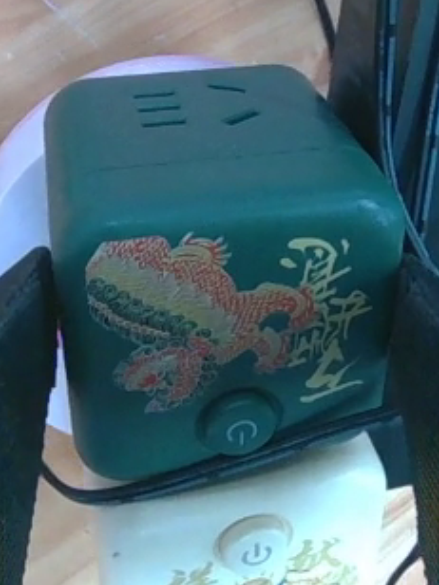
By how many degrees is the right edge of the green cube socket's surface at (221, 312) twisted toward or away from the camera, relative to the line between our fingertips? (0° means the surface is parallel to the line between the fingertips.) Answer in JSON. {"direction": "away", "degrees": 12}
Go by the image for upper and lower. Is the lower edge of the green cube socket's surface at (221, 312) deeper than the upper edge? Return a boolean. true
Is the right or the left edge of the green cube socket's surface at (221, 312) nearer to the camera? the left edge
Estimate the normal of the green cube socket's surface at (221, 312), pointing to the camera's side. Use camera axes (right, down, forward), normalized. x=0.18, y=0.43, z=-0.88
